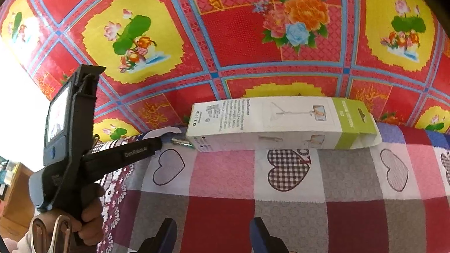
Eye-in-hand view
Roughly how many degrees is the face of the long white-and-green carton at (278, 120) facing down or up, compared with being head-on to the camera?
up by 38°
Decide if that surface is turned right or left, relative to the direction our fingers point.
left
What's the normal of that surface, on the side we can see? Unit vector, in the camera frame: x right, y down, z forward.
[-0.26, -0.58, -0.77]
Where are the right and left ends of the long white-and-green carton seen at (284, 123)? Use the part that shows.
(381, 125) and (185, 131)
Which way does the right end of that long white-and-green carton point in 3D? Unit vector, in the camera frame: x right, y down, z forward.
[0.96, -0.10, -0.25]
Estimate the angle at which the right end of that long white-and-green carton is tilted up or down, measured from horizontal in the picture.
up by 2°
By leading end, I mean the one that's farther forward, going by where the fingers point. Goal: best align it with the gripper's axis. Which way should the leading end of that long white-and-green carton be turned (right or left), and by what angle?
turn it right by 72°
